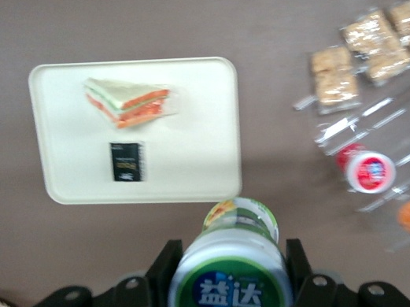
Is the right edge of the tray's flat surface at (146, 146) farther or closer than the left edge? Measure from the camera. closer
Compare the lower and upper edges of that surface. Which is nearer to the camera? the upper edge
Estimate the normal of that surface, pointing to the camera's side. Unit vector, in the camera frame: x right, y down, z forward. [-0.21, 0.19, -0.96]
